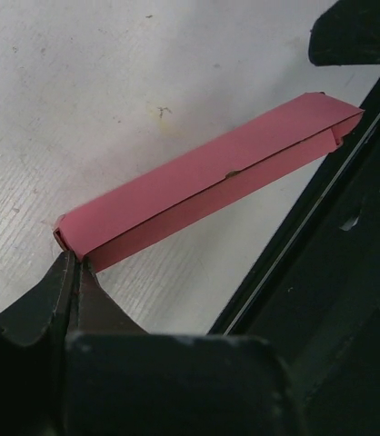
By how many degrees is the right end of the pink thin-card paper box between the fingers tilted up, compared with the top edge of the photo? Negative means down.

27

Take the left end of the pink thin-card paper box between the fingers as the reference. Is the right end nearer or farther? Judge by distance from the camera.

farther

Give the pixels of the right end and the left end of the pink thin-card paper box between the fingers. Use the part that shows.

x=357, y=103 and x=63, y=253

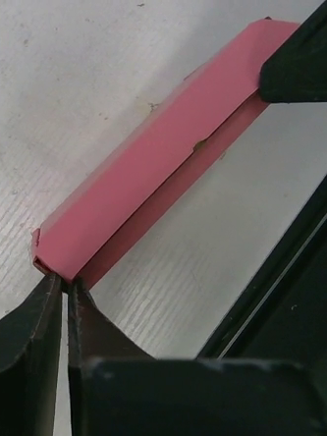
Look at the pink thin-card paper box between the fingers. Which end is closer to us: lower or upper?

lower

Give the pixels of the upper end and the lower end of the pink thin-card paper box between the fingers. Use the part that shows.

x=290, y=18 and x=49, y=277

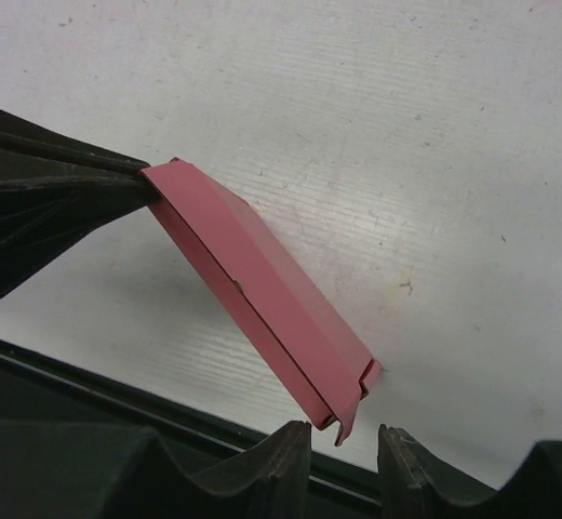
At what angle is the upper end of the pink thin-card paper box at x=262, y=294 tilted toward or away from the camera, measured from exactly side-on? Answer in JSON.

{"direction": "away", "degrees": 12}

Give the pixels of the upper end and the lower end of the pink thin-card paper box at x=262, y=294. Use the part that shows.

x=158, y=160 and x=363, y=423

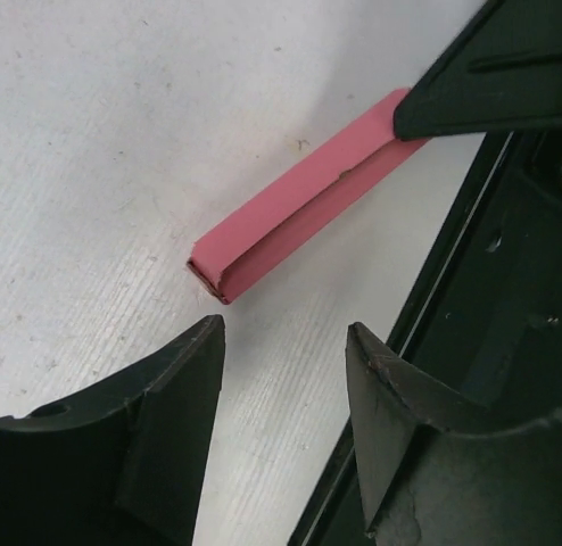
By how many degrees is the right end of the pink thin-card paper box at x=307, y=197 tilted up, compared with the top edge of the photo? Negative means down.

39

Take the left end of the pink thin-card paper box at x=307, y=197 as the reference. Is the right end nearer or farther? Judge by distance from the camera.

farther

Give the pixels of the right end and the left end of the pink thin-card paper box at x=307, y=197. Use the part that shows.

x=418, y=105 and x=203, y=282

